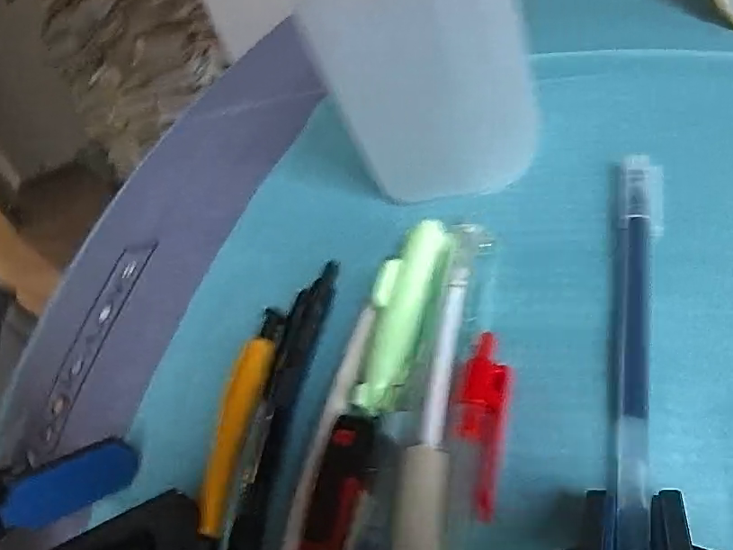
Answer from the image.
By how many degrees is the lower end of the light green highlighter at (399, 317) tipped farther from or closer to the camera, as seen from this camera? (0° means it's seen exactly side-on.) 28 degrees closer
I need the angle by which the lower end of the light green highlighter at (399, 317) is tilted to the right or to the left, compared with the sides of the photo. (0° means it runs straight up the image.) 17 degrees left
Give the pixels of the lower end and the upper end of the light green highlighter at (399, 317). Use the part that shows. (372, 415) and (432, 220)
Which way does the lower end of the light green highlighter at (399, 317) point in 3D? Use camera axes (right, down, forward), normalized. (-0.30, 0.81, -0.50)
